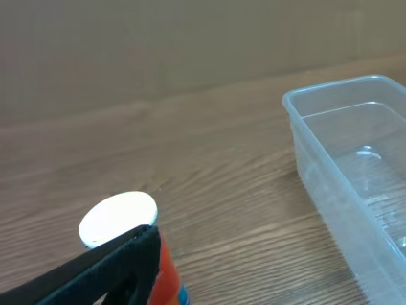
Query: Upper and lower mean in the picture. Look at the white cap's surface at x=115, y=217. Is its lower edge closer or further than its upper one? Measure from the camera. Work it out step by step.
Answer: Normal (right, down, forward): x=-0.17, y=-0.80, z=-0.57
Result: Closer
